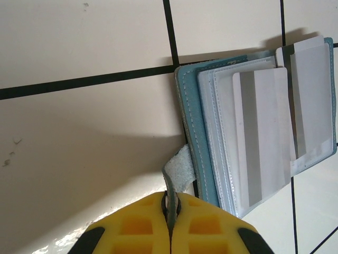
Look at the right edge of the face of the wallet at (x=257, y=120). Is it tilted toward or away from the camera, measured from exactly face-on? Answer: away
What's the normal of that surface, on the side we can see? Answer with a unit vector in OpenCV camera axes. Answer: [0.49, 0.09, -0.87]
